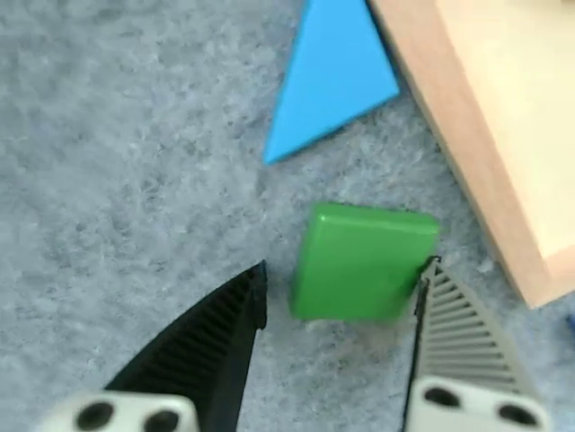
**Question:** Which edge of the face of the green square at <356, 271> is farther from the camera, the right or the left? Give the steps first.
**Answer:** Normal (right, down, forward): x=0.10, y=0.50, z=-0.86
Result: Right

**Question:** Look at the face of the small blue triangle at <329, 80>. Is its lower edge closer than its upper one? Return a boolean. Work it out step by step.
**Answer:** Normal (right, down, forward): x=0.06, y=0.46, z=-0.88
Result: False

